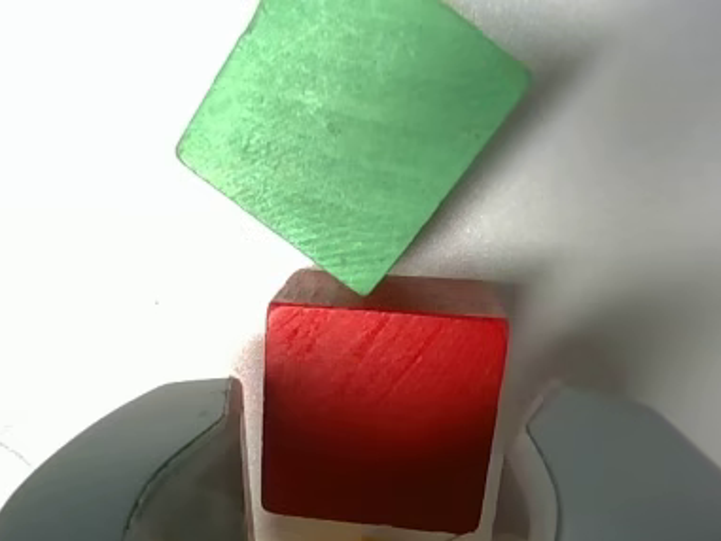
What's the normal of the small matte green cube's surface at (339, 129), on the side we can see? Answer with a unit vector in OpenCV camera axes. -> [0.01, 0.11, -0.99]
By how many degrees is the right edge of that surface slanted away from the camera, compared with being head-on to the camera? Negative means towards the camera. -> -1
